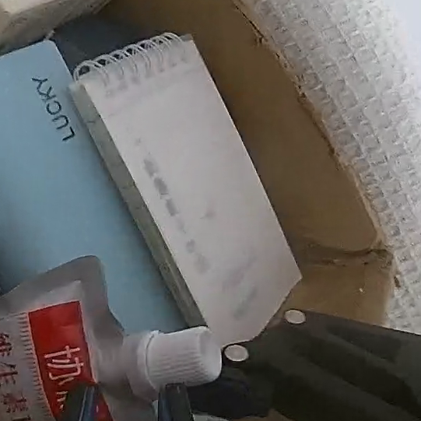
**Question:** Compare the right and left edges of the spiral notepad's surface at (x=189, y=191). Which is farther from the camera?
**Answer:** Right

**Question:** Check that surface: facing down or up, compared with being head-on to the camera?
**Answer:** Up

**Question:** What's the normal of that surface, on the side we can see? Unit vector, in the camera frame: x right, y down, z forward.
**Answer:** [0.74, -0.15, -0.66]

